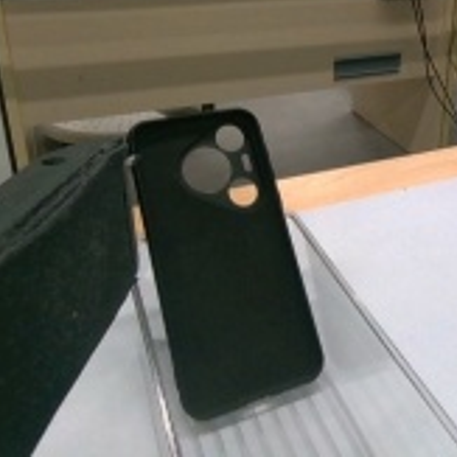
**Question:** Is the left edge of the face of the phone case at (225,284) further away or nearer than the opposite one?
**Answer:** nearer

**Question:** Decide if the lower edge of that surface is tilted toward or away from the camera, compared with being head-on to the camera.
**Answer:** toward the camera

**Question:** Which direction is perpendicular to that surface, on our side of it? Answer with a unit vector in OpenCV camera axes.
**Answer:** x=0.15, y=-0.25, z=-0.96

